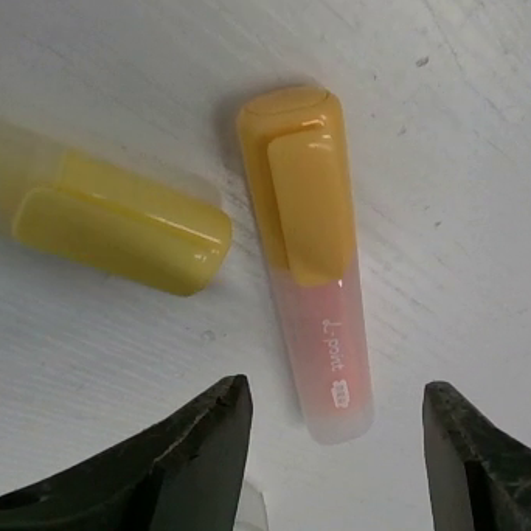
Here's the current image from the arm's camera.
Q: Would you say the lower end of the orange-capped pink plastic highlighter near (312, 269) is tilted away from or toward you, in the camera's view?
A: Away.
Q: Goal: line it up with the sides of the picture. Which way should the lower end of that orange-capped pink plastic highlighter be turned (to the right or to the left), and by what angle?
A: Turn it 10 degrees left.
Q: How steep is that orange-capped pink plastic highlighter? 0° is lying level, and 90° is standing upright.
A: 4 degrees.
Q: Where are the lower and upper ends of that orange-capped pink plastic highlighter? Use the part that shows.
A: (342, 442) and (281, 86)
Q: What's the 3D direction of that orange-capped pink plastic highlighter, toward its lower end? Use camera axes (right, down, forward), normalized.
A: [0.18, 0.74, 0.65]
